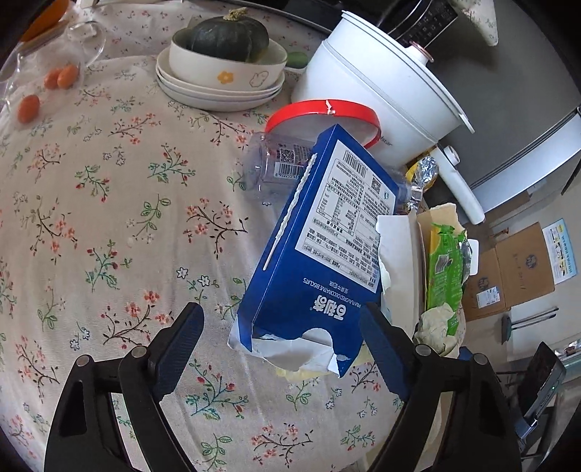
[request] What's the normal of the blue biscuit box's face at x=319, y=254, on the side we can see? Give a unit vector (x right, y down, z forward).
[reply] (0.45, -0.12, -0.88)
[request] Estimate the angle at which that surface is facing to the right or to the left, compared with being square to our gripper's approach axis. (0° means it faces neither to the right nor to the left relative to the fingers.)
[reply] right by 26 degrees
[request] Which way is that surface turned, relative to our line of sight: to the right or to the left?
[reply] right
